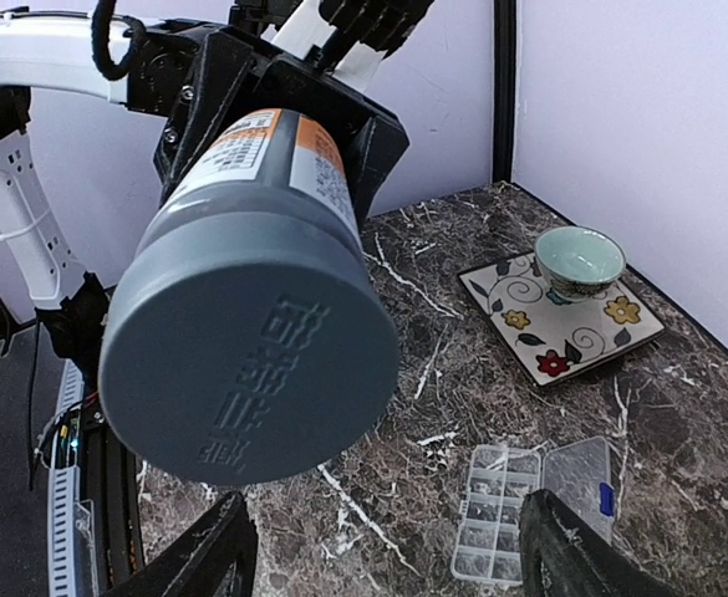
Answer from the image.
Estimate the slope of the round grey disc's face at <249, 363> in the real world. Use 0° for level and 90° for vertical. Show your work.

Normal (right, down, forward): (0.30, 0.52, -0.80)
Up: (-0.11, -0.75, -0.66)
Result: 84 deg

